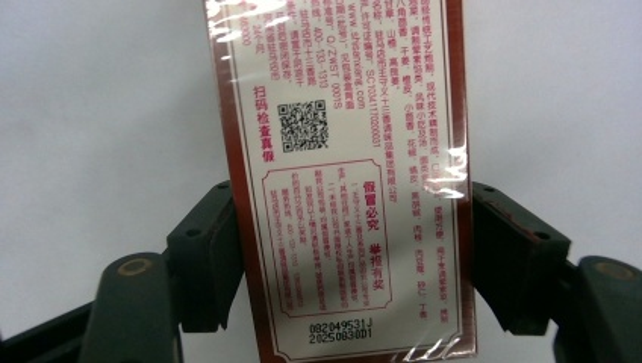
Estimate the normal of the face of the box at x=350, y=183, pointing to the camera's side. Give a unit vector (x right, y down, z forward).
[0.00, 0.16, -0.99]
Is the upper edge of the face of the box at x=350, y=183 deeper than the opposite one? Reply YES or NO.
NO
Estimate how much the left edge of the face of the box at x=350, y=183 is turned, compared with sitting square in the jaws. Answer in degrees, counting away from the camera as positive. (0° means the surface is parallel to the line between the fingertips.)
0
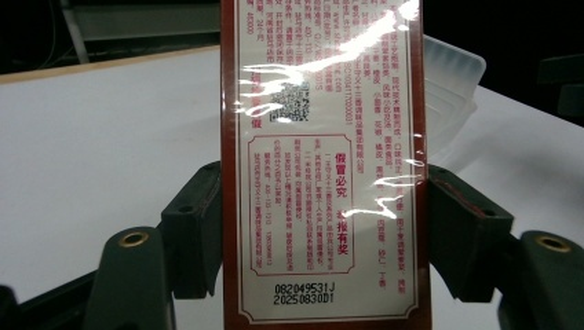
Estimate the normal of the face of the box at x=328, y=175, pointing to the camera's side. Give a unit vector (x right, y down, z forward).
[0.02, 0.01, -1.00]
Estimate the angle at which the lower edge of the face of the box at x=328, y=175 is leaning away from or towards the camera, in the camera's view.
3 degrees away
